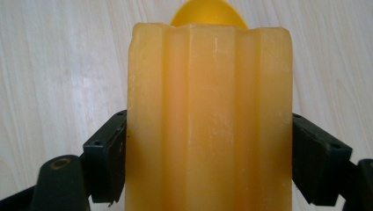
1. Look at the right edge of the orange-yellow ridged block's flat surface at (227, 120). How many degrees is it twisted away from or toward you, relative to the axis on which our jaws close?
Away by 4 deg.
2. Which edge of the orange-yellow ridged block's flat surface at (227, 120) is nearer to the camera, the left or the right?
Left.
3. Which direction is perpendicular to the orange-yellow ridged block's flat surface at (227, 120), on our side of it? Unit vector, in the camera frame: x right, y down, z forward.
x=0.08, y=-0.03, z=-1.00
